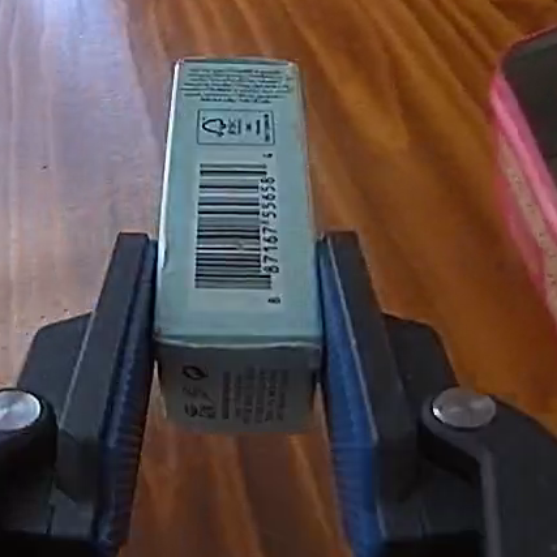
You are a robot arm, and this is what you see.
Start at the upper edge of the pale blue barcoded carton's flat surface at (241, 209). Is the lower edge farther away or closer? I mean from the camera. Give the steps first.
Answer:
Normal (right, down, forward): x=-0.01, y=-0.58, z=-0.81
Result: Closer.
